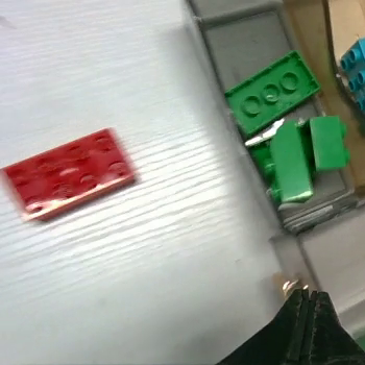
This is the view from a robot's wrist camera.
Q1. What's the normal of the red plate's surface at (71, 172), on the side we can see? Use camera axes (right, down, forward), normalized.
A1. (0.08, -0.10, -0.99)

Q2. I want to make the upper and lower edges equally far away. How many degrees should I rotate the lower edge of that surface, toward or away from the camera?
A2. turn it away from the camera by 6°

